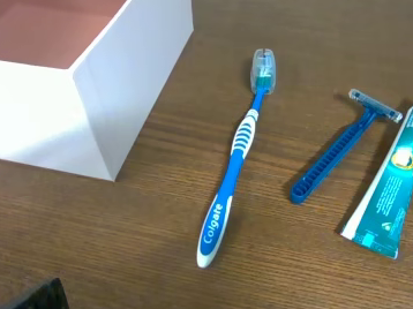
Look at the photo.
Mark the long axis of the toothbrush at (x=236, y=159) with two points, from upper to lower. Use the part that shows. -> (x=273, y=51) and (x=200, y=267)
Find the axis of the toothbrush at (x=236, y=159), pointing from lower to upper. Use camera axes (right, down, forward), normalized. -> (0.30, -0.75, 0.59)
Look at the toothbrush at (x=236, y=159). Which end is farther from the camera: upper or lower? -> The upper end
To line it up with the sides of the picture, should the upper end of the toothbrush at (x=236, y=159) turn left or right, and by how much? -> Turn it 19 degrees left
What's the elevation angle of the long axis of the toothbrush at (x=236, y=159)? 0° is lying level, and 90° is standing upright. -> 1 degree
